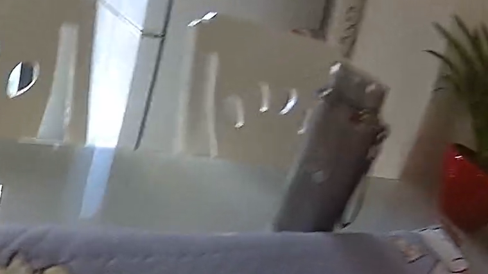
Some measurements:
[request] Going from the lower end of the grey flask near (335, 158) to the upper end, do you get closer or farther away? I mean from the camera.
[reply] closer
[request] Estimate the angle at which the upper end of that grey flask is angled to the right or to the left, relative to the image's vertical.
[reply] 20° right
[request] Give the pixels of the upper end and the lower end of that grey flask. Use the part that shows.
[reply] (363, 69) and (299, 245)
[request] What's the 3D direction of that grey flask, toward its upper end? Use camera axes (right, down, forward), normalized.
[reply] x=0.32, y=-0.92, z=-0.23
